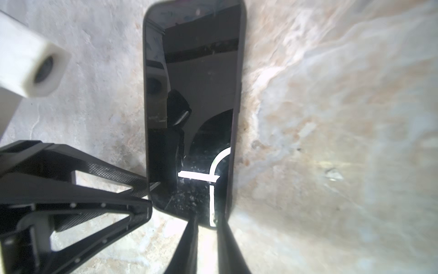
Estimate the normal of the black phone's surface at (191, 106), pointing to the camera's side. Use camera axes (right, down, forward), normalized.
[-0.28, 0.14, -0.95]
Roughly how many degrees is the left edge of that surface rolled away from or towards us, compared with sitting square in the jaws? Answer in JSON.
{"direction": "away", "degrees": 21}
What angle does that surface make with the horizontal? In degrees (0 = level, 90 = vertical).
1 degree
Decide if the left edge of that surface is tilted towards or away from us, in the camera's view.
away
